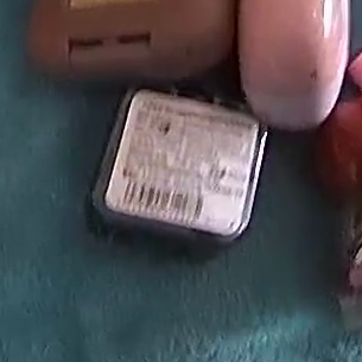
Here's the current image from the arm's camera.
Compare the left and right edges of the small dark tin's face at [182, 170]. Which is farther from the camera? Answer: The right edge
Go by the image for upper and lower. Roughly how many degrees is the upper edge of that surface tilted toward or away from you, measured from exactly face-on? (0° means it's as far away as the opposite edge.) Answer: Away from me by 15°
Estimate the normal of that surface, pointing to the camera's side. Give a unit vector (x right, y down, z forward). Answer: [0.21, -0.24, -0.95]
